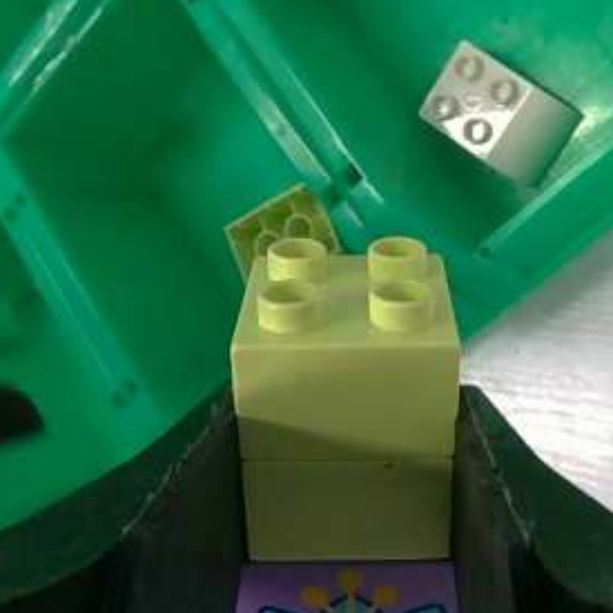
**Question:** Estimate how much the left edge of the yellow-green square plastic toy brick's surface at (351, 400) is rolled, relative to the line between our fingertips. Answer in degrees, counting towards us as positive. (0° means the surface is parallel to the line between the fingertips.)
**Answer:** 2

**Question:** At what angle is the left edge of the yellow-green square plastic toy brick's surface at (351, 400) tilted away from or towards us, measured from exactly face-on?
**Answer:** 1 degree away

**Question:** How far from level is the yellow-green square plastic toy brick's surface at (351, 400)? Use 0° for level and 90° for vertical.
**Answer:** 35 degrees

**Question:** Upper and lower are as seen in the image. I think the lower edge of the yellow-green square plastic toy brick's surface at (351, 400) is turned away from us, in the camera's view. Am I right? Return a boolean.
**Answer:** true

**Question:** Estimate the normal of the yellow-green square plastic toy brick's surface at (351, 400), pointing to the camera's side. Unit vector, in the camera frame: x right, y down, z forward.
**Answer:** (-0.06, 0.46, -0.89)

